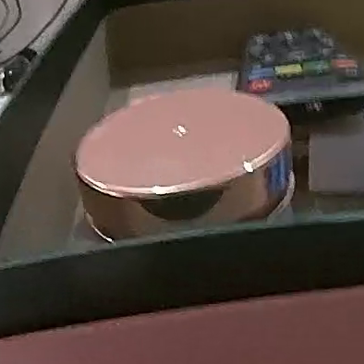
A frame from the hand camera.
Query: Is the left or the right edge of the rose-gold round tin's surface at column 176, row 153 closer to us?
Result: the right edge
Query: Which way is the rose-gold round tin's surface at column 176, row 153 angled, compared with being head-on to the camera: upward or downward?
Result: upward
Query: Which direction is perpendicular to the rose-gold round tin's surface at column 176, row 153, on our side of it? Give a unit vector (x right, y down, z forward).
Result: [-0.14, -0.81, -0.57]
